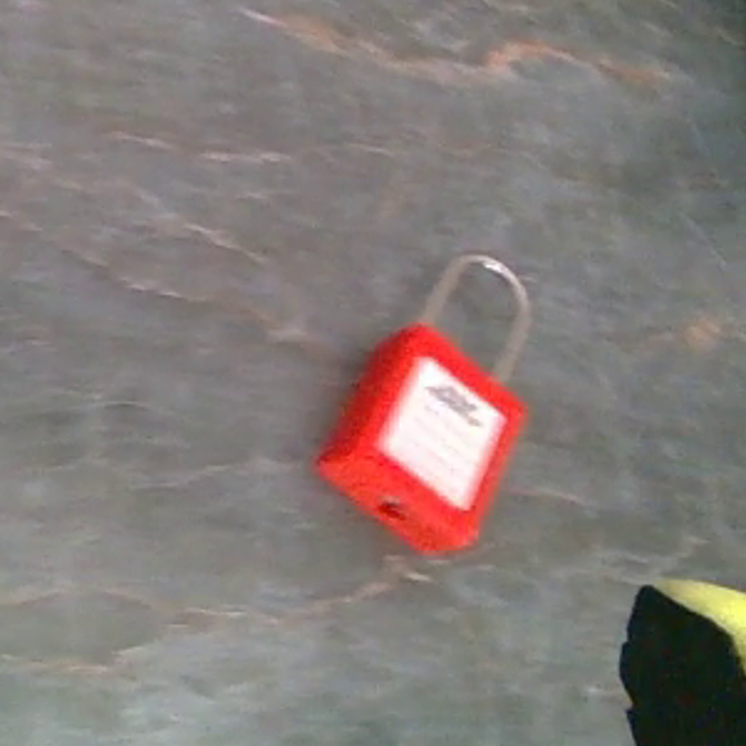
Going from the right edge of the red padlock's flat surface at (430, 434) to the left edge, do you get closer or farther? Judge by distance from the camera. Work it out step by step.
Normal (right, down, forward): (0.55, -0.27, -0.79)
Result: Closer
